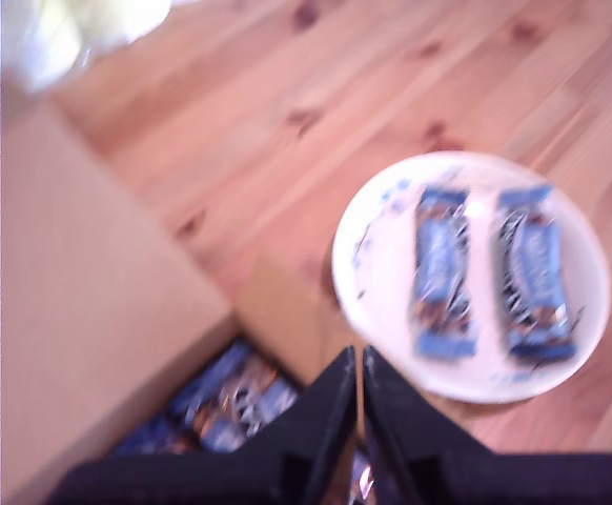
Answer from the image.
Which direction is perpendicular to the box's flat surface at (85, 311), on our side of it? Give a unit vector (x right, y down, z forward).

(0.34, -0.07, -0.94)

